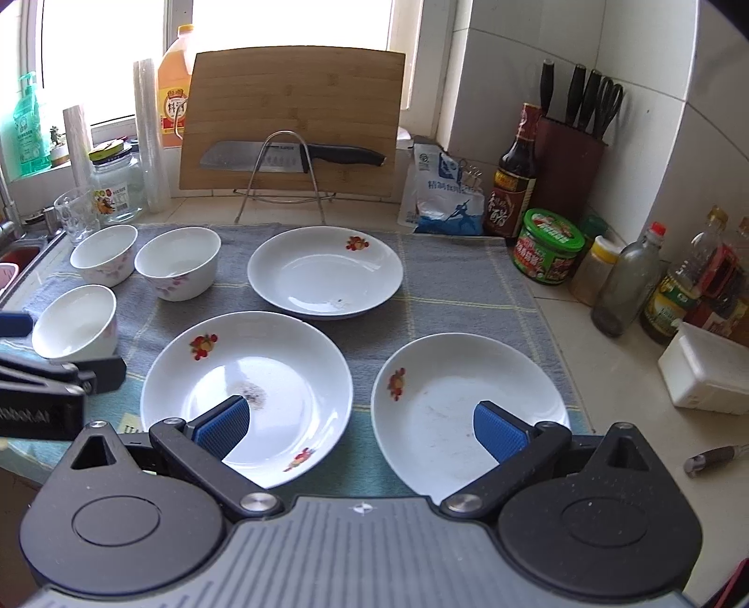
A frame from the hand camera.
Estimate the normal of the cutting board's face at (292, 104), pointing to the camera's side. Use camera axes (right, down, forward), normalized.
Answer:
x=0.06, y=0.30, z=-0.95
